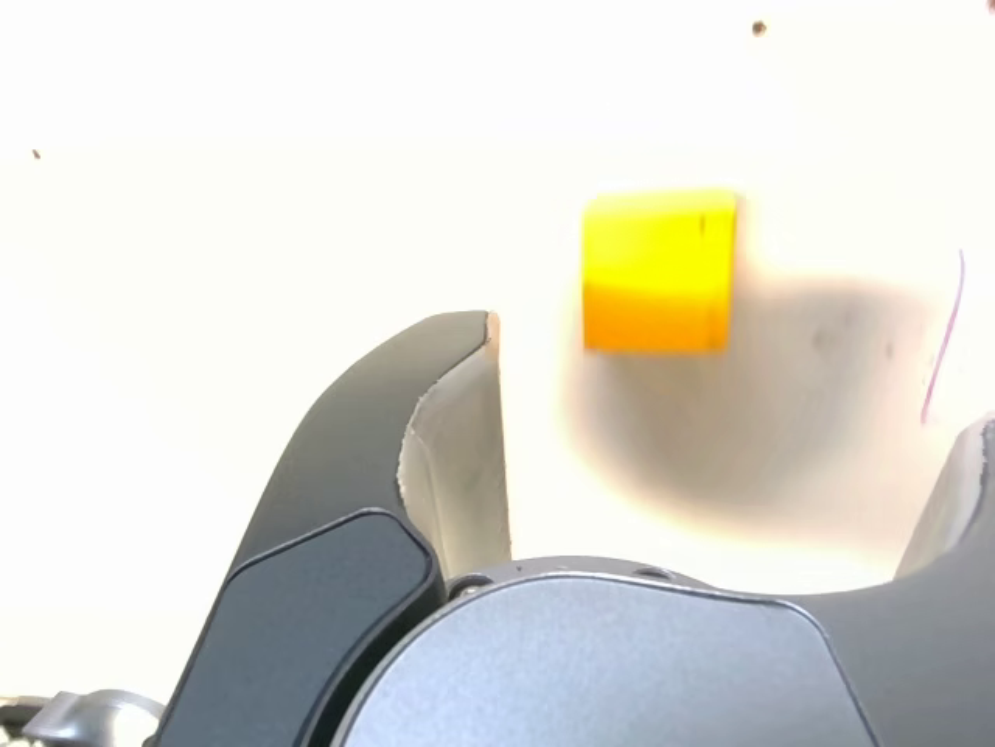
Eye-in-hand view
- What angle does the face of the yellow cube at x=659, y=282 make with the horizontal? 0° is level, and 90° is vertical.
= 3°.
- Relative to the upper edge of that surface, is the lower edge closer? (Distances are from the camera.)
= No.
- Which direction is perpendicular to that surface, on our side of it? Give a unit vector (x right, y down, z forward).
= [-0.22, 0.37, -0.90]
